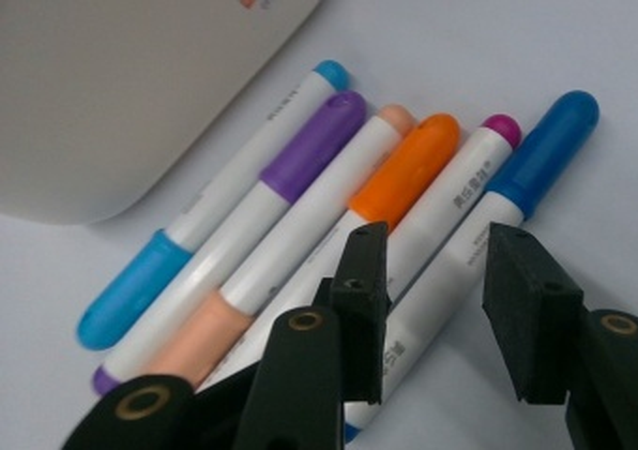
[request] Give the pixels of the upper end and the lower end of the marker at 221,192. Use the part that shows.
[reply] 337,63 and 84,346
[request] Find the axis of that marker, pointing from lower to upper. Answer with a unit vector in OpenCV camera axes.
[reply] [0.64, -0.77, 0.00]
